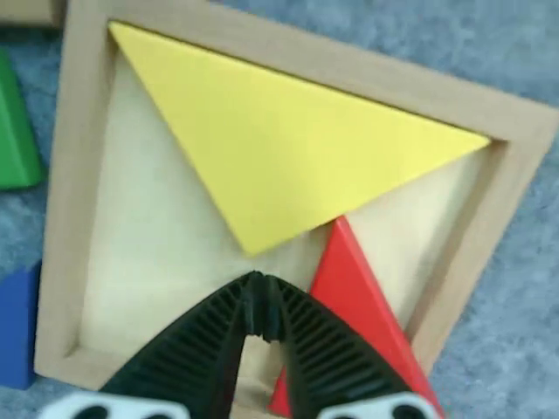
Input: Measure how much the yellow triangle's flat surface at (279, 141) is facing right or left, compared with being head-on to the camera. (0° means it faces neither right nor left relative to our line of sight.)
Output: 5° left
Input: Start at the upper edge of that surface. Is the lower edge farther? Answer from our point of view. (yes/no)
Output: yes
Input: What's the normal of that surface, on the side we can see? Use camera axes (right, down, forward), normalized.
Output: x=-0.08, y=0.31, z=-0.95
